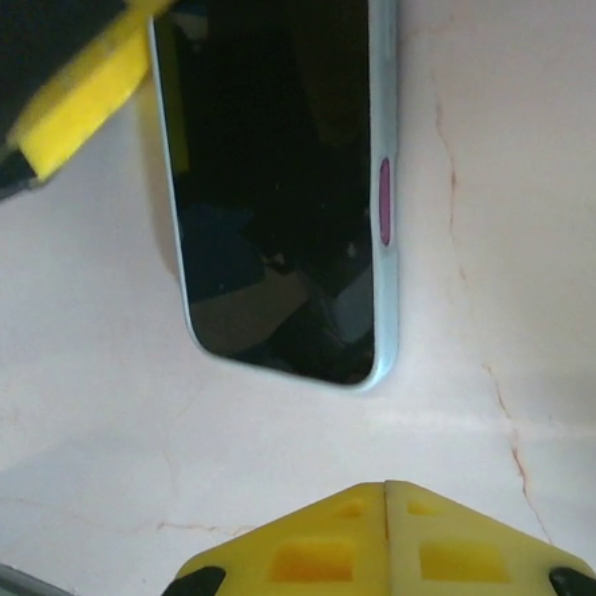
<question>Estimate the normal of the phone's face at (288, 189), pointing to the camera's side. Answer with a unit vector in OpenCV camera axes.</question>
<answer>[-0.60, 0.22, -0.77]</answer>
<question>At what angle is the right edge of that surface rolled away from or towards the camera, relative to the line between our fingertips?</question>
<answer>28 degrees towards the camera</answer>
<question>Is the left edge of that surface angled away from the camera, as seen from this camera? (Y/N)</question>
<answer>Y</answer>
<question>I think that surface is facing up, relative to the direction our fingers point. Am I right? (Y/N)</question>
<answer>Y</answer>
